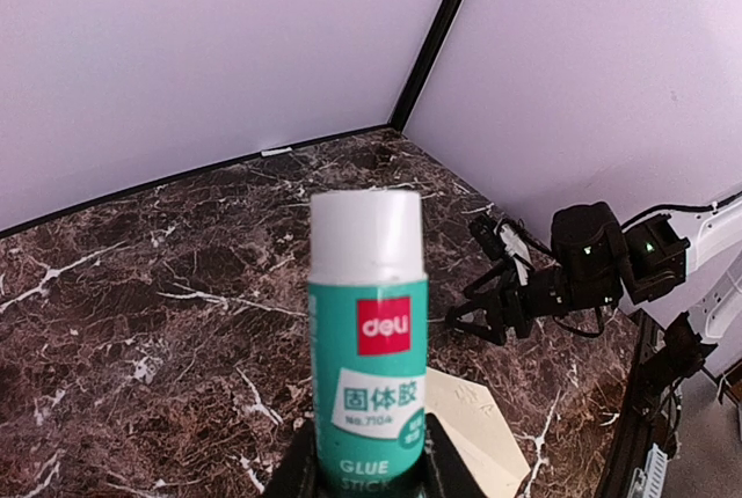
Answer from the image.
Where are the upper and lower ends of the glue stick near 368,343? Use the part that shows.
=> 364,191 and 372,495
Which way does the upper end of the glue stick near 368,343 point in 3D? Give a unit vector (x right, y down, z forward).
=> (-0.03, -1.00, -0.05)
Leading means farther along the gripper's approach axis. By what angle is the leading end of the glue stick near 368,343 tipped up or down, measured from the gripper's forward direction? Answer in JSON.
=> {"direction": "up", "degrees": 65}
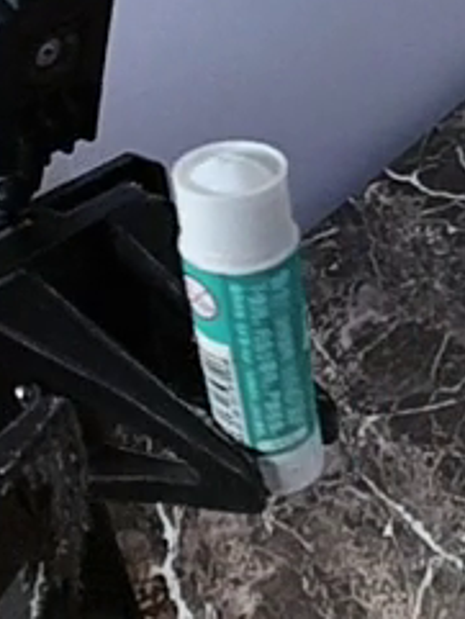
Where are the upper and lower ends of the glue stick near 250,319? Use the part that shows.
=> 221,143 and 286,494
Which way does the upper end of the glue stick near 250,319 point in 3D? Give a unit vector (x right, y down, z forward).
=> (-0.15, -0.80, -0.59)
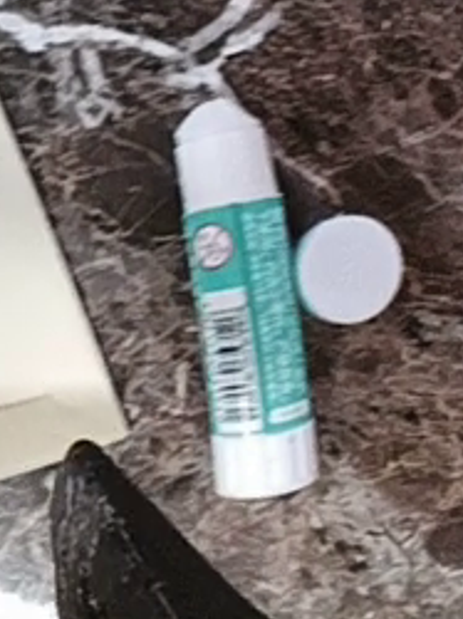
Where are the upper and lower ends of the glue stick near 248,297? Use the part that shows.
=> 213,101 and 270,496
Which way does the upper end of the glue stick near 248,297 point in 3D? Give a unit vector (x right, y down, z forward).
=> (-0.16, -0.99, -0.04)
